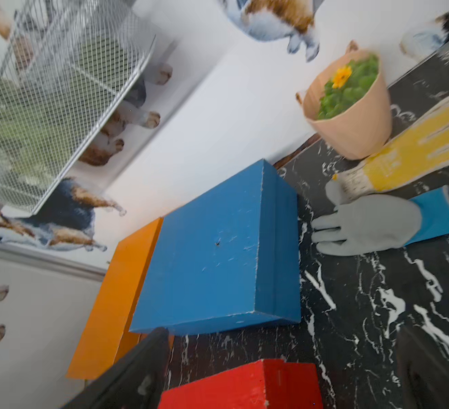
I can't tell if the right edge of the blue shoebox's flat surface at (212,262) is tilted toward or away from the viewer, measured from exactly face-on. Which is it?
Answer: Toward the viewer
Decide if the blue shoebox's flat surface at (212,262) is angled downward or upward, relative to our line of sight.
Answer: Upward
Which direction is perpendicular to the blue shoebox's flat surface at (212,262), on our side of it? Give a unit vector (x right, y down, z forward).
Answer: x=-0.75, y=-0.44, z=-0.50
